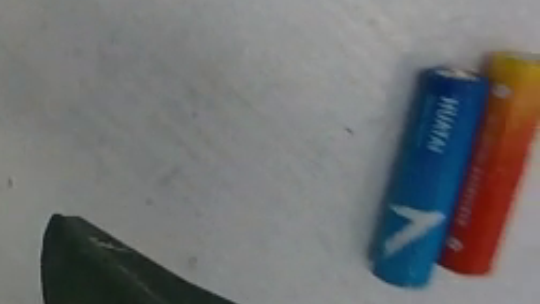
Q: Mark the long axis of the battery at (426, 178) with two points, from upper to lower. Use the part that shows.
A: (460, 69) and (393, 284)
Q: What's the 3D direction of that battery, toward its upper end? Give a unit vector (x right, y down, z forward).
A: x=0.21, y=-0.93, z=-0.29
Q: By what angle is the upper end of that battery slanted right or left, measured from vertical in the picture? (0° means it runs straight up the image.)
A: right by 17 degrees
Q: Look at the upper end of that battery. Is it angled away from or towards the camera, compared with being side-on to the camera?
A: towards
